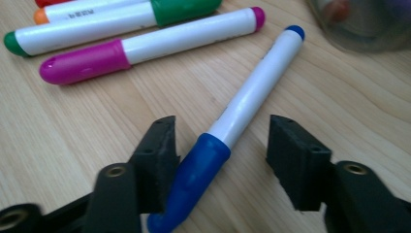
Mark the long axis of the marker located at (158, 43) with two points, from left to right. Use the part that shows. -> (41, 75) and (264, 14)
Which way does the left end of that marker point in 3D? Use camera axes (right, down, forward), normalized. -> x=-0.94, y=0.32, z=-0.15
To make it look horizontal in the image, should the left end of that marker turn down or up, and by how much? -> Turn it up by 15°
